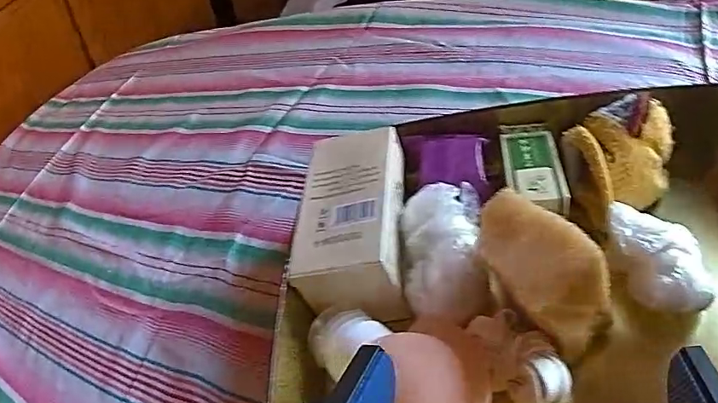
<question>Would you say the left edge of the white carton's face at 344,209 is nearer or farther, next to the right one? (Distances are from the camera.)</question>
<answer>Farther</answer>
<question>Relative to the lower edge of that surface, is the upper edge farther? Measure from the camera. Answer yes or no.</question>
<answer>Yes</answer>
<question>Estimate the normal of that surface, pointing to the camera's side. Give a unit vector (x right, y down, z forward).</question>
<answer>[-0.35, -0.65, -0.68]</answer>
